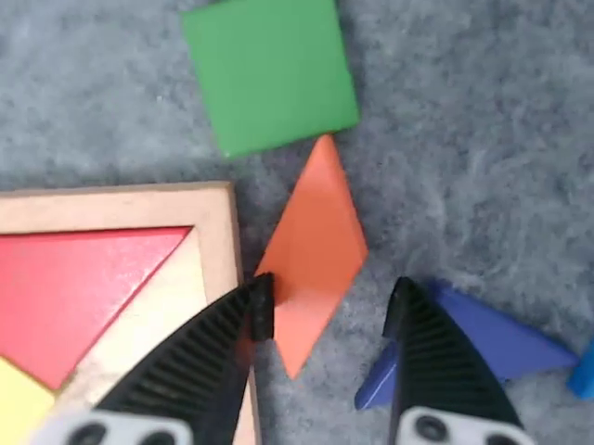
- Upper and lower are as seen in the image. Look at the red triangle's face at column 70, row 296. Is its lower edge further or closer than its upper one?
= Further.
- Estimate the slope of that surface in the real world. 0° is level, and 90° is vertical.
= 1°.
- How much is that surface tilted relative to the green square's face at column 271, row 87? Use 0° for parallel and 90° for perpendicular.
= 3°.
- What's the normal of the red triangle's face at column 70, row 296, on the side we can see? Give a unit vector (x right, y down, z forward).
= [-0.02, 0.34, -0.94]
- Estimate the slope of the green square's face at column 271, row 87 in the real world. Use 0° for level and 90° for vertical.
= 3°.
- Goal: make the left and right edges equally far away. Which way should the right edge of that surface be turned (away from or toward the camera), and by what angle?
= Turn it 5° away from the camera.
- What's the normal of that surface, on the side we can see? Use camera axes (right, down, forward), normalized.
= [-0.03, 0.29, -0.96]
